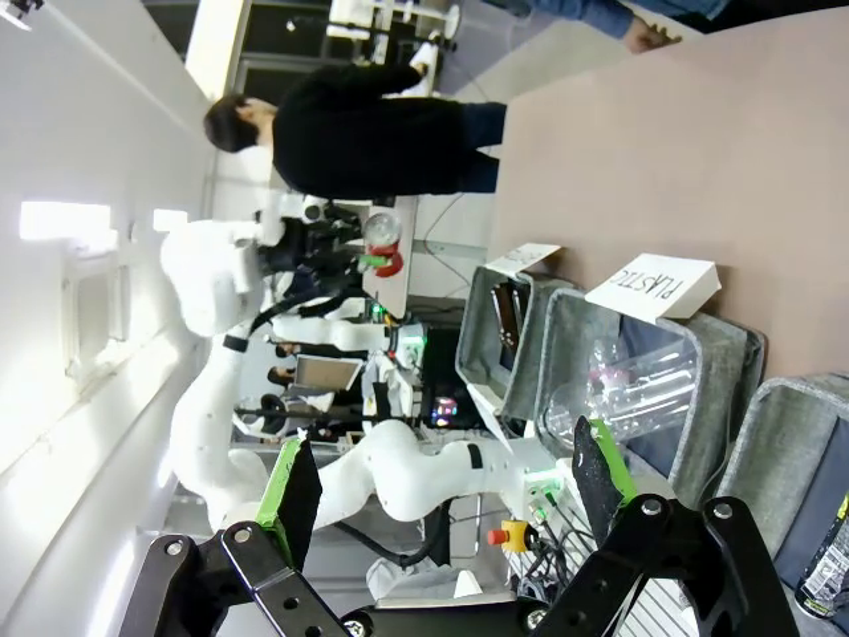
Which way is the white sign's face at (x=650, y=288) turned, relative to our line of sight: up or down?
up
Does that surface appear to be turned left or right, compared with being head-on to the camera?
left
